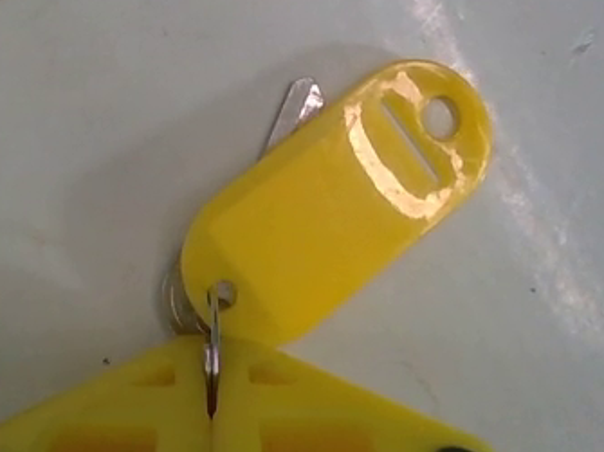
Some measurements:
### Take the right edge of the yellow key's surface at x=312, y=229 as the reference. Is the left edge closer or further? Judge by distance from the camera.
Closer.

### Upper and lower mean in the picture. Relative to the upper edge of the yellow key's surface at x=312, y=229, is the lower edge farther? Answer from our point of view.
Yes.

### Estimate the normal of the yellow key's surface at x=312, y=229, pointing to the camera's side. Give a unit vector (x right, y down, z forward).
[0.27, 0.14, -0.95]

